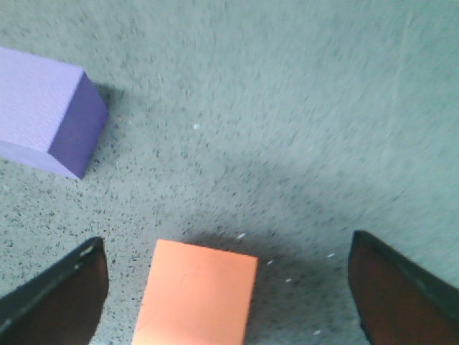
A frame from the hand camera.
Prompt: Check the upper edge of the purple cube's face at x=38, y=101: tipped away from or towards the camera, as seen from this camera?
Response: Away from the camera

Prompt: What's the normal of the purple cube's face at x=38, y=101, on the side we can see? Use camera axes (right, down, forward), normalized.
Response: x=0.02, y=-0.28, z=-0.96

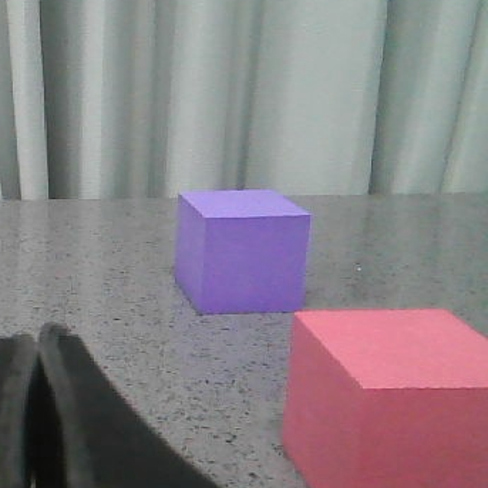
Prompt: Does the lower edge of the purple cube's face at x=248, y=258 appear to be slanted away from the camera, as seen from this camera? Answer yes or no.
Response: Yes

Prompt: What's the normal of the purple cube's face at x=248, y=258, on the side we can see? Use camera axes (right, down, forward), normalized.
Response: x=0.32, y=0.33, z=-0.89

